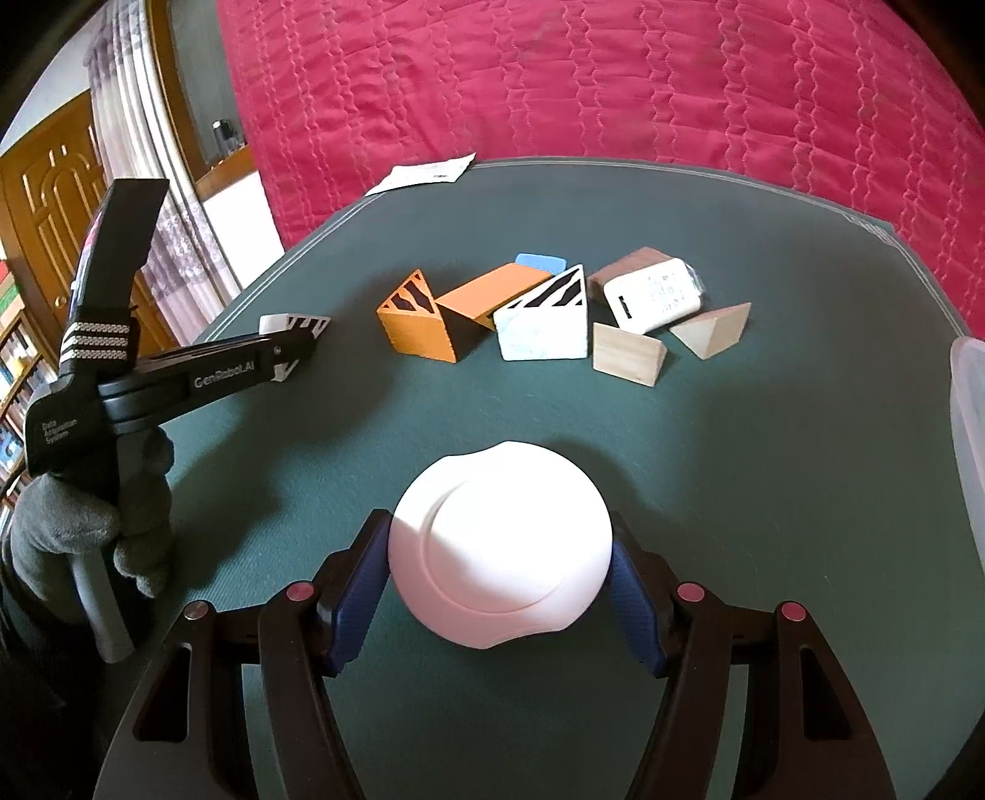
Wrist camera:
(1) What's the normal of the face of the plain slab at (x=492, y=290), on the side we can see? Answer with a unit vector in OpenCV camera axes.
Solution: (-0.11, -0.72, -0.68)
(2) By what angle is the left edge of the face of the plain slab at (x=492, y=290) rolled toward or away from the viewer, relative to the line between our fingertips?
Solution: 7° away
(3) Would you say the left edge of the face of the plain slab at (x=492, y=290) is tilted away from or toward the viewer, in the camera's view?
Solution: away
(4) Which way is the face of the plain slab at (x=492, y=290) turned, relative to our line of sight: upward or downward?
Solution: up
